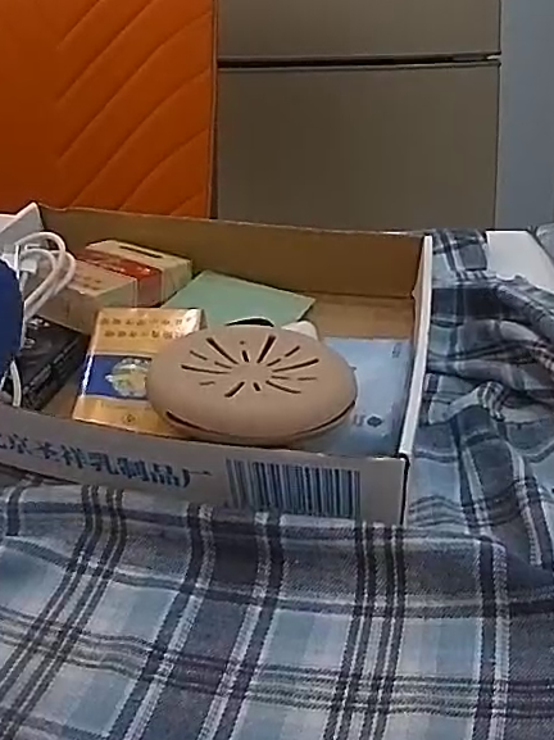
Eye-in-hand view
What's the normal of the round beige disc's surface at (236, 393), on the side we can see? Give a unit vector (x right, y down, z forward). x=0.04, y=-0.86, z=-0.51
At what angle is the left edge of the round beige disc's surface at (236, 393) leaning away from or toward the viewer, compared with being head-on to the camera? 2 deg toward
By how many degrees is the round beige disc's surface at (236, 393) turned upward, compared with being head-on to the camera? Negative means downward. 58
